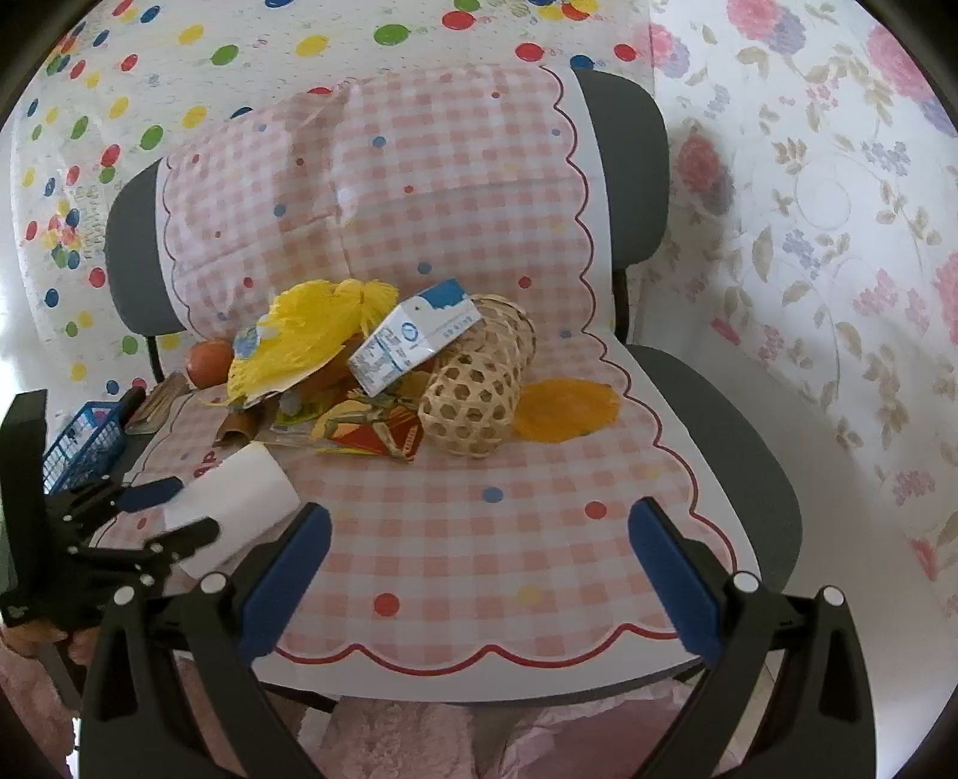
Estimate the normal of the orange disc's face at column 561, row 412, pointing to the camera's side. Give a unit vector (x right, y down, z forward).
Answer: [-0.10, -0.82, -0.56]
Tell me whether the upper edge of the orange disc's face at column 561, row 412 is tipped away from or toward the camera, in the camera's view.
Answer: away
